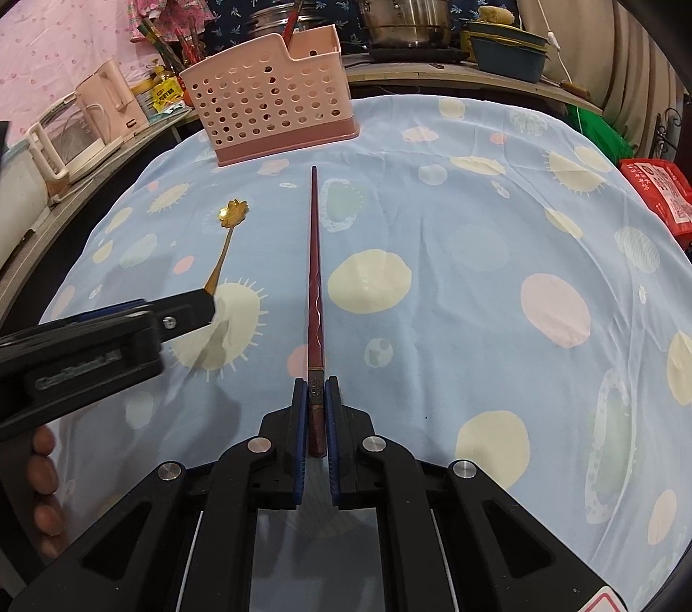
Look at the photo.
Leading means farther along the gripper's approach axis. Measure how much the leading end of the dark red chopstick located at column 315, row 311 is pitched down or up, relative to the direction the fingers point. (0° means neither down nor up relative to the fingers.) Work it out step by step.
Ends: upper column 313, row 166; lower column 316, row 456
Axis, lower to upper (right, down, forward): [-0.07, -0.77, 0.63]
Fingers: [-0.10, -0.22, 0.97]
Result: 38 degrees up
